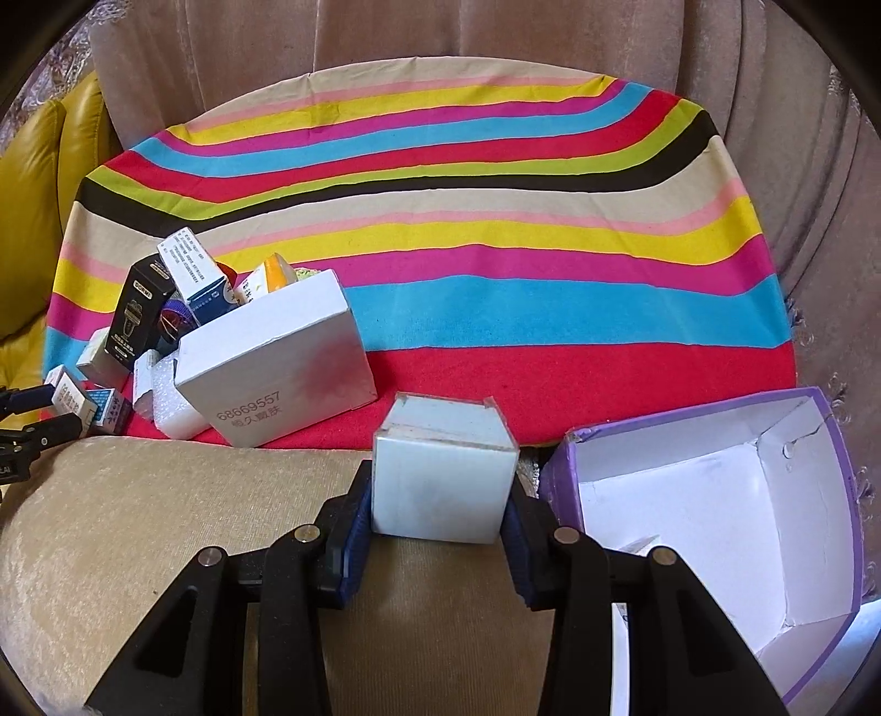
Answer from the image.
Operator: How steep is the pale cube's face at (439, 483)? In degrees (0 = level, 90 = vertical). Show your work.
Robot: Normal (right, down, forward): (0.00, 0.10, -0.99)
Up: (-0.03, -0.61, -0.79)
Result: 43 degrees
